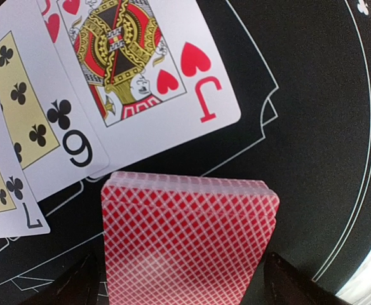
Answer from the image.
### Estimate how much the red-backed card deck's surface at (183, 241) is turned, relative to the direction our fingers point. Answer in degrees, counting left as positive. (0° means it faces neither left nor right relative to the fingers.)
-2

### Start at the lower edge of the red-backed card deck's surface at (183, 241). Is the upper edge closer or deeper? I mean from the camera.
closer

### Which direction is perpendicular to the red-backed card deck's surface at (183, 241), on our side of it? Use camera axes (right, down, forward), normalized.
[0.05, 0.26, -0.96]

